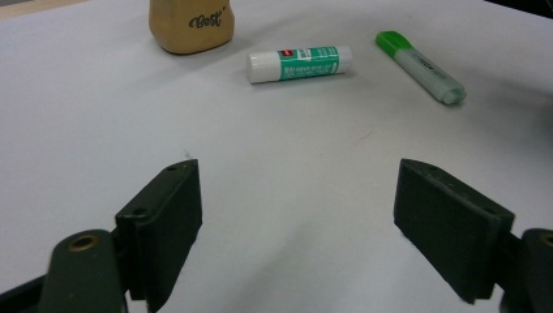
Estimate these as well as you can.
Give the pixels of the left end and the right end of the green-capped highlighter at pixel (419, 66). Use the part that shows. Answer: (379, 31) and (460, 102)
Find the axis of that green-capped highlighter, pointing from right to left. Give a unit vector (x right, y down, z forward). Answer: [-0.30, -0.73, 0.62]
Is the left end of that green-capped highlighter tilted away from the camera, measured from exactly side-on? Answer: Yep.
